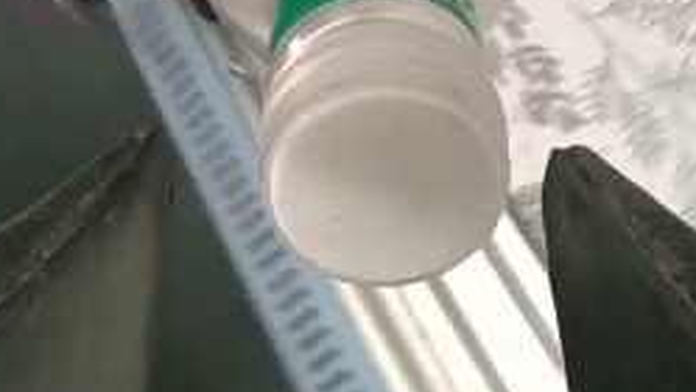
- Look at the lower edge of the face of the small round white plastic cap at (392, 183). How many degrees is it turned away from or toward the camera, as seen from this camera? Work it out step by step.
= Normal (right, down, forward): [0.06, 0.51, -0.86]
Result: away by 30 degrees
